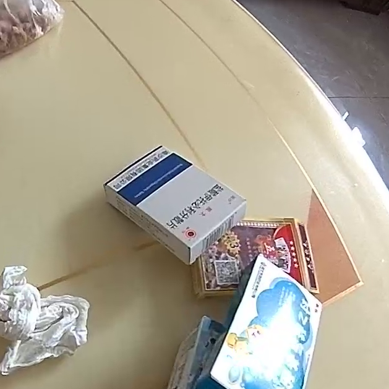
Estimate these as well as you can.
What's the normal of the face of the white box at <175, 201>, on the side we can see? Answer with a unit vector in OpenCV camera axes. [0.02, -0.67, -0.74]
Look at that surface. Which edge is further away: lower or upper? the upper edge
